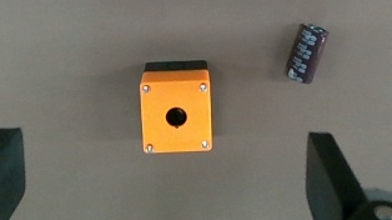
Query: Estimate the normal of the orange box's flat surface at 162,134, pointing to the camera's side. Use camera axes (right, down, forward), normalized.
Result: [0.02, 0.40, -0.92]
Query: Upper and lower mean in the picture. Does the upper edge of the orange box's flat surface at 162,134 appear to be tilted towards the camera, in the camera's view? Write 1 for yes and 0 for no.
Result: 1
